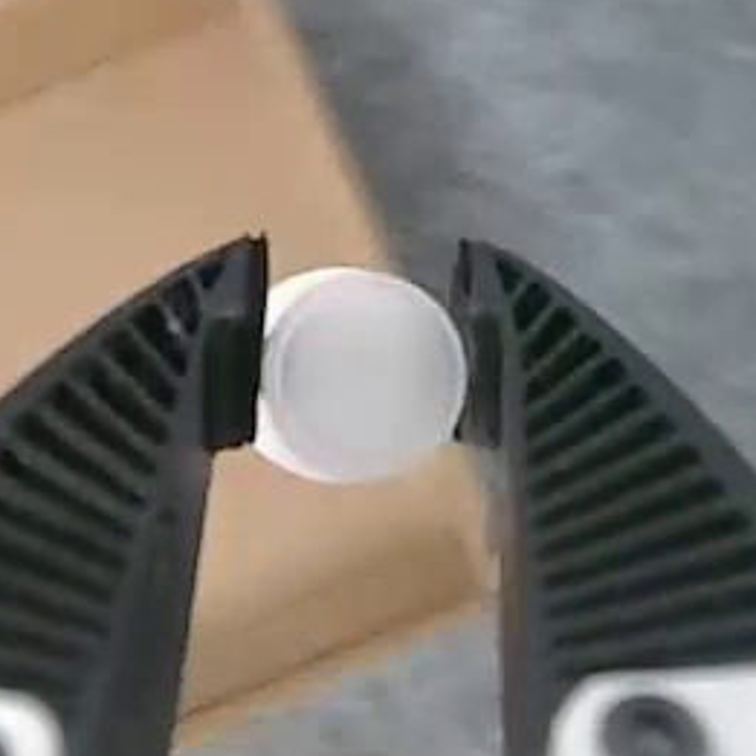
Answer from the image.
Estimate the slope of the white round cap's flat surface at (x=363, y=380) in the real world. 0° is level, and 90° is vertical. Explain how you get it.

Normal (right, down, forward): [0.13, 0.23, -0.97]
Up: [-0.19, -0.09, -0.98]
Result: 26°

